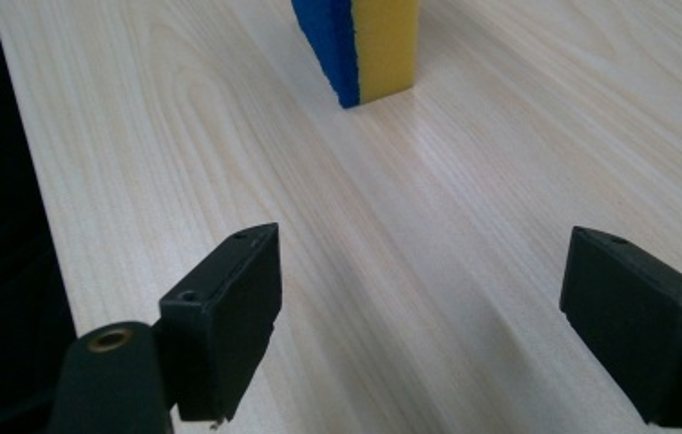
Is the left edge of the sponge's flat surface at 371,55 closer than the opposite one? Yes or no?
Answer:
Yes
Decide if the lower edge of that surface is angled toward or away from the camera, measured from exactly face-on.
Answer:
Away
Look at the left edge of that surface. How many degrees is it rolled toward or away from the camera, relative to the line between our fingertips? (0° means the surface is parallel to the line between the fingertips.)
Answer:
23° toward
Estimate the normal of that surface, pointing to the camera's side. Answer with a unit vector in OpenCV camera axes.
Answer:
x=0.34, y=0.82, z=-0.47
